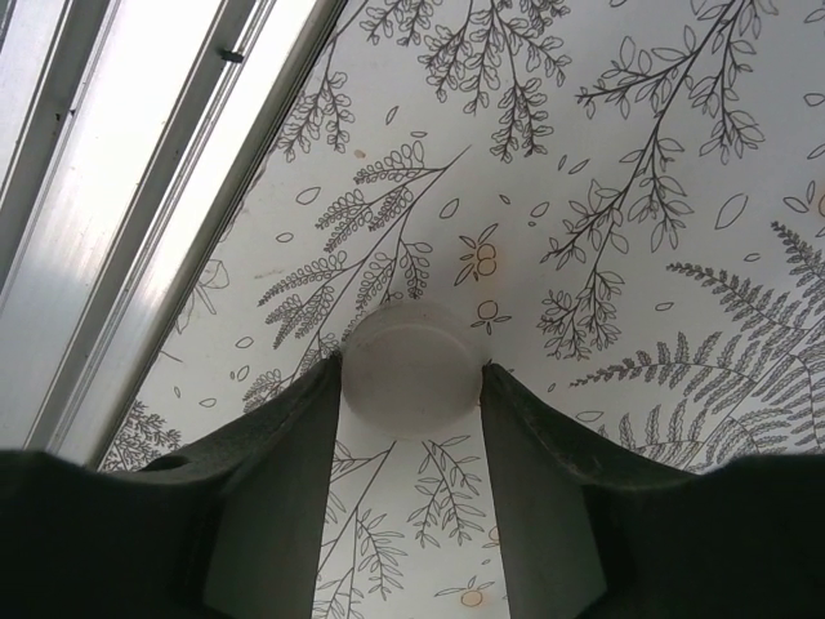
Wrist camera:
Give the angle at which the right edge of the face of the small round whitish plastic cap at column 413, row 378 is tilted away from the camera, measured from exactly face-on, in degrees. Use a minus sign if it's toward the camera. 0
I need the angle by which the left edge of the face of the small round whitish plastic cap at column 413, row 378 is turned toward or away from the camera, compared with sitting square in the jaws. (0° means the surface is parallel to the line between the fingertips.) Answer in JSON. {"direction": "none", "degrees": 0}
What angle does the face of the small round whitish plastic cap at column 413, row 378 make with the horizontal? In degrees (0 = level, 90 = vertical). 1°.
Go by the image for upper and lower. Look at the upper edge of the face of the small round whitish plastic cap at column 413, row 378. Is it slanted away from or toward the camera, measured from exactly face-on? Toward.
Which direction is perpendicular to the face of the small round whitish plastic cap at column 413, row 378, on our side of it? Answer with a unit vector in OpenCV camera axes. (0.00, 0.39, -0.92)
